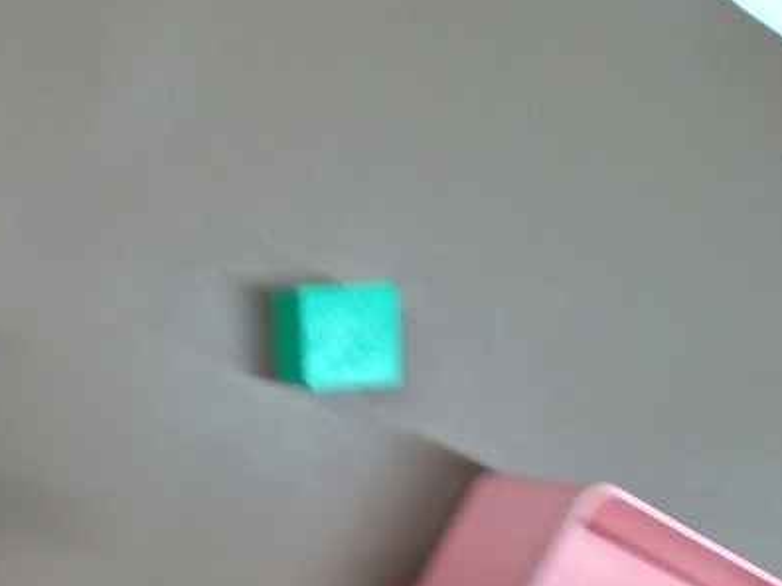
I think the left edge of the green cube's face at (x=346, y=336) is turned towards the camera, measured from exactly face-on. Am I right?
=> Yes
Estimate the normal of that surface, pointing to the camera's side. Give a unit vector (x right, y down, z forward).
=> x=0.41, y=-0.04, z=-0.91
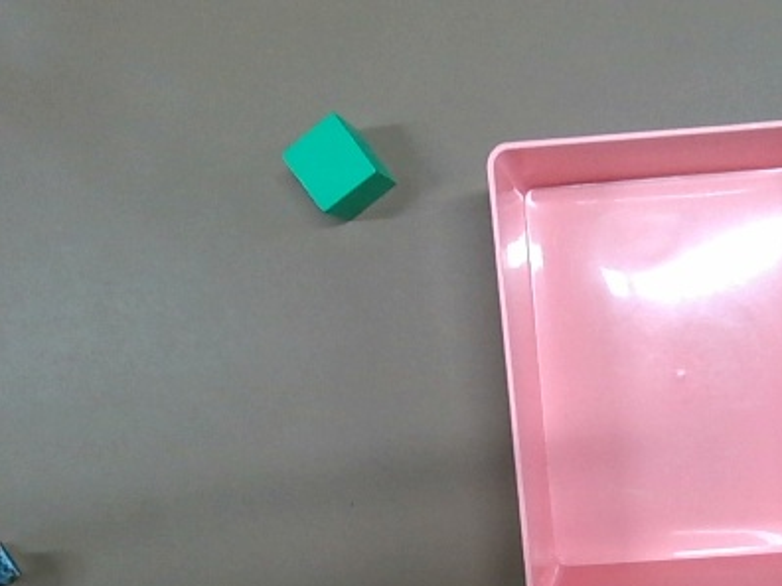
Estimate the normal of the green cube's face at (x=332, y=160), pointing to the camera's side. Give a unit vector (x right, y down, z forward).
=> x=-0.28, y=0.01, z=-0.96
